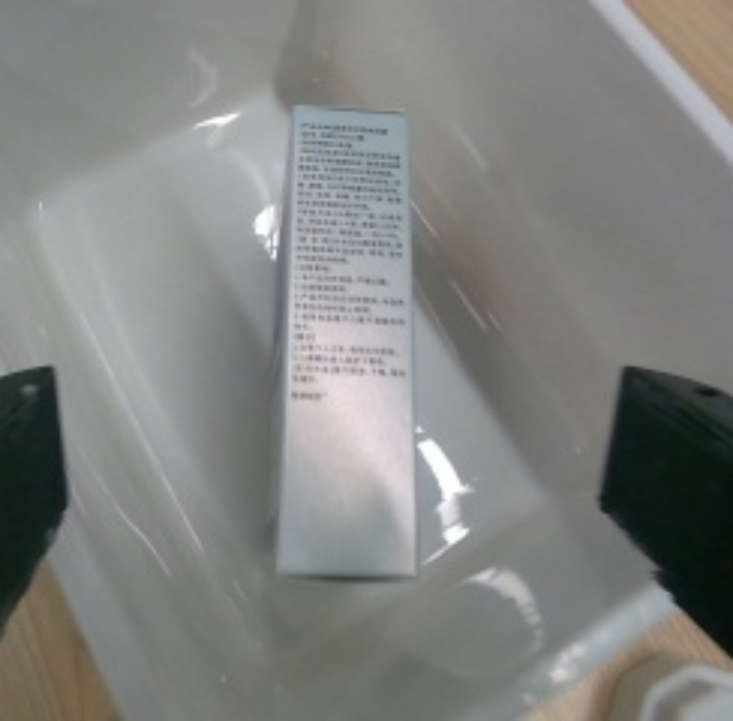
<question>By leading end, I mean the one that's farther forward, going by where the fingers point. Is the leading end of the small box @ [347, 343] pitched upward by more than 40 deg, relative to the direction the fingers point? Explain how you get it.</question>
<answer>Ends: upper [354, 105]; lower [340, 578]
Axis, lower to upper (right, down, forward): [0.02, -0.95, 0.31]
Fingers: [-0.14, -0.31, 0.94]
Result: Yes</answer>
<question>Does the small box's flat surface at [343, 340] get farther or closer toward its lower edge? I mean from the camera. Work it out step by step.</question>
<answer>Normal (right, down, forward): [0.15, -0.30, -0.94]
Result: Closer</answer>
